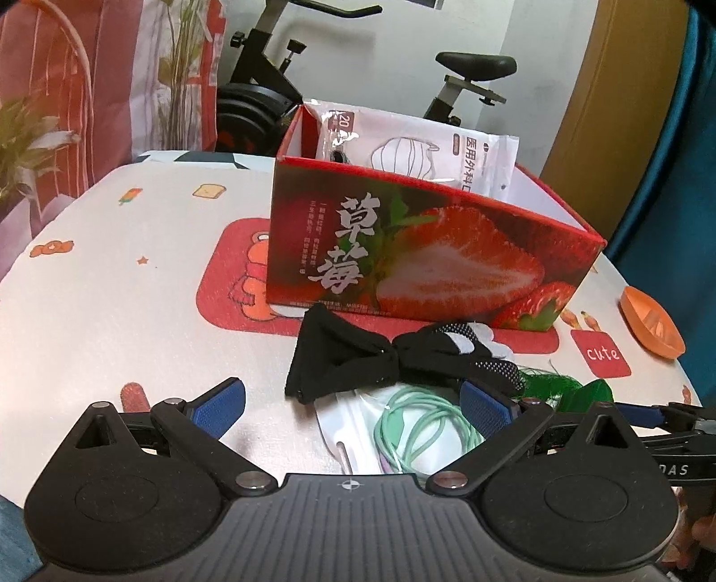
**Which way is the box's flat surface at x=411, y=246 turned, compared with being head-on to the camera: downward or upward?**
Down

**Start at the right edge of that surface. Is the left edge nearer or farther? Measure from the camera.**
Nearer

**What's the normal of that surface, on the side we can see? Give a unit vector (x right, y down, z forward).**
x=0.07, y=0.65, z=-0.75

